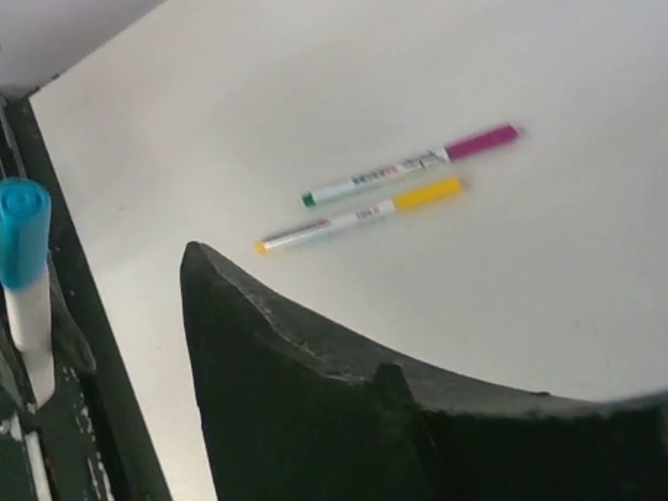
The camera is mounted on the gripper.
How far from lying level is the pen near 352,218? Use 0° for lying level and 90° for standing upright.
1°
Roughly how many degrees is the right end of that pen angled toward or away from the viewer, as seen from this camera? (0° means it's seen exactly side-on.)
toward the viewer by 3°
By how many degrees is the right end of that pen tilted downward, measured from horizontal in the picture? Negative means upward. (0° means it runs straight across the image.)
-17
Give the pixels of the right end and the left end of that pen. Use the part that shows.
461,184 and 255,248
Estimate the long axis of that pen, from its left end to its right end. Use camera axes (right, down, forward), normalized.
x=0.94, y=-0.32, z=-0.10
